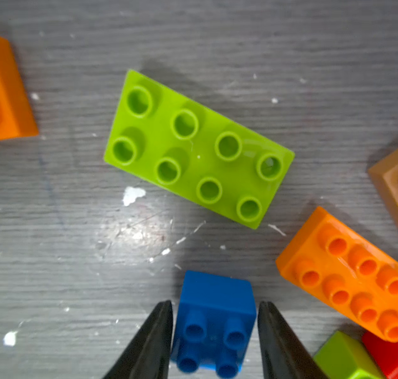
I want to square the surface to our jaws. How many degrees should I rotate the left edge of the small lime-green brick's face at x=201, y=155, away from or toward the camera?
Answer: turn it 2° toward the camera
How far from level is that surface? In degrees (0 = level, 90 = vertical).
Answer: 2°
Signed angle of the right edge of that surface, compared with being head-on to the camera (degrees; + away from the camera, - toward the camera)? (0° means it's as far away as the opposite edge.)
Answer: -8
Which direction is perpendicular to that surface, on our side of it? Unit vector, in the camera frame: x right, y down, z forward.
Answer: [-0.15, 0.27, -0.95]
